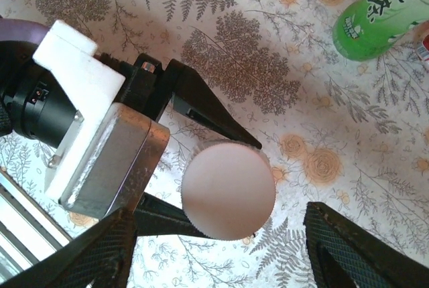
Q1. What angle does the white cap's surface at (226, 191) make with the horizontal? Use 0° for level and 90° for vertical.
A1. 4 degrees

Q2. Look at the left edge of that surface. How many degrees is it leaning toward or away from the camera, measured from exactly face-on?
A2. Toward the camera by 3 degrees

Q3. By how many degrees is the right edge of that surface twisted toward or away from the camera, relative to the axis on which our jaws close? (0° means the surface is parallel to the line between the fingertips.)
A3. Away from the camera by 1 degree

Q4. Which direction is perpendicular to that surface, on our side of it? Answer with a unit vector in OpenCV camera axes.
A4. (0.01, -0.10, -0.99)

